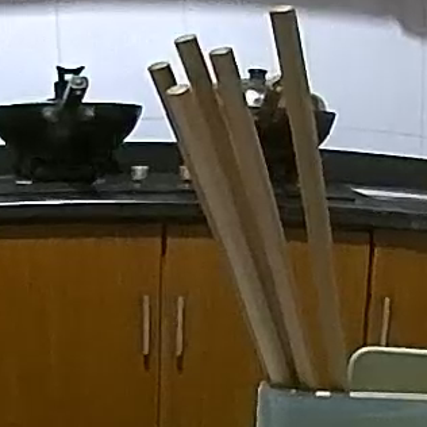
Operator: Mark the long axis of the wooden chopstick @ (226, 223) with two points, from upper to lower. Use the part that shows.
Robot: (165, 60) and (281, 388)
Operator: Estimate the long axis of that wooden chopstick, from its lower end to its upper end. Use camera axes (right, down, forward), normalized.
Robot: x=-0.30, y=-0.87, z=-0.39
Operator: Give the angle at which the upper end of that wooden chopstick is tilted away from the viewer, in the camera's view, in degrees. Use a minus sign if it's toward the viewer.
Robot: -25
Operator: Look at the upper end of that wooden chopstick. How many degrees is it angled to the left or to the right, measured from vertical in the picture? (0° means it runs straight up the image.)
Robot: 19 degrees left
